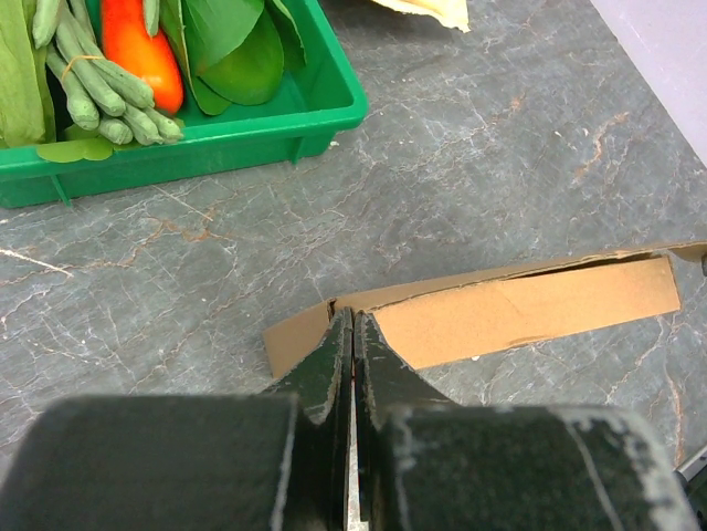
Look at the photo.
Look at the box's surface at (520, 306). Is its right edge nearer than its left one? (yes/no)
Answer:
no
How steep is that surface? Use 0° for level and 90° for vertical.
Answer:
17 degrees
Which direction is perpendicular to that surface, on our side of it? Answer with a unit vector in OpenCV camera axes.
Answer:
(0.36, -0.09, -0.93)
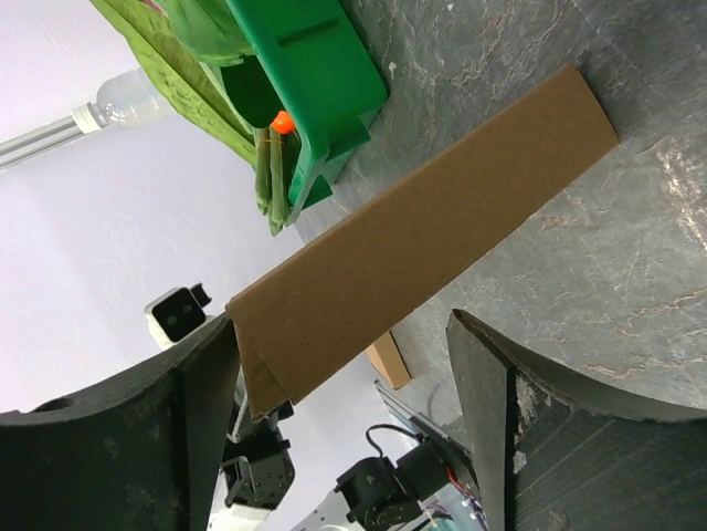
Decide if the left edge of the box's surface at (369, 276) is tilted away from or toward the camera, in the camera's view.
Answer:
toward
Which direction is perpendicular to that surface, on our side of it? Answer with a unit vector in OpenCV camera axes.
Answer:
(0.19, -0.05, -0.98)
